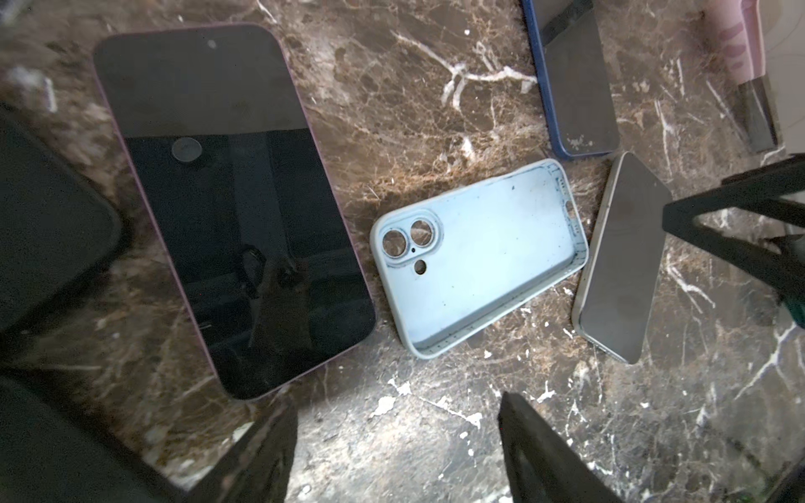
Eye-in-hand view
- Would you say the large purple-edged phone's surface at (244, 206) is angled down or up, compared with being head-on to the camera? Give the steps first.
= Normal (right, down, forward): x=0.38, y=-0.08, z=-0.92
Result: Up
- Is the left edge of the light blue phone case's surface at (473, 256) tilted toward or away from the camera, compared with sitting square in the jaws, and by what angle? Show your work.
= Normal (right, down, forward): x=0.38, y=-0.11, z=-0.92
Line between the fingertips: x=1.00, y=0.00, z=0.02
Result: Toward the camera by 21 deg
